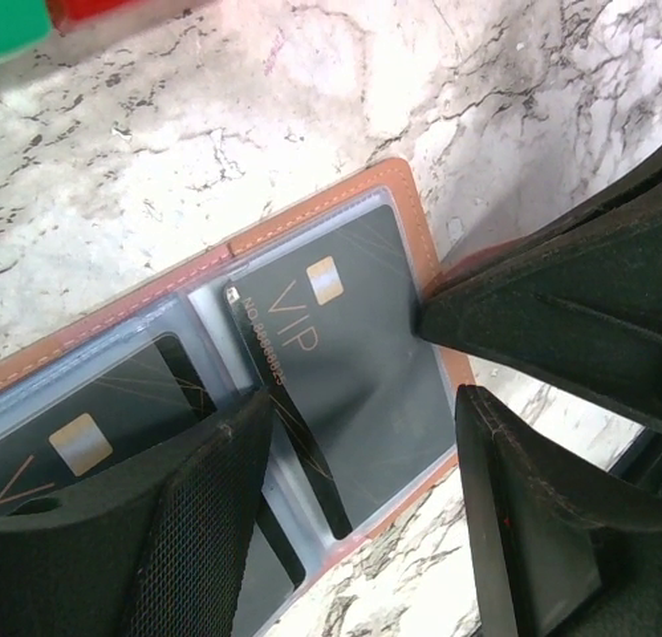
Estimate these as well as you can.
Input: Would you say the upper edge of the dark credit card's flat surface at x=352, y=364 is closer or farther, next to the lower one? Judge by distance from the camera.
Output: Closer.
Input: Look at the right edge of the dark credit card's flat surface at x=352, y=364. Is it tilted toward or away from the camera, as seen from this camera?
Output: Away.
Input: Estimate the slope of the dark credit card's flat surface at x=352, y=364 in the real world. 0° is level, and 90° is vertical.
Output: 1°.
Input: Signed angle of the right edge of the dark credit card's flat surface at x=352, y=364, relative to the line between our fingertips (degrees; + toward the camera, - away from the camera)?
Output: -38
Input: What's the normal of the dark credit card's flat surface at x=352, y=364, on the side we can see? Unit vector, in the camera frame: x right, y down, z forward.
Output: x=0.54, y=0.18, z=-0.82
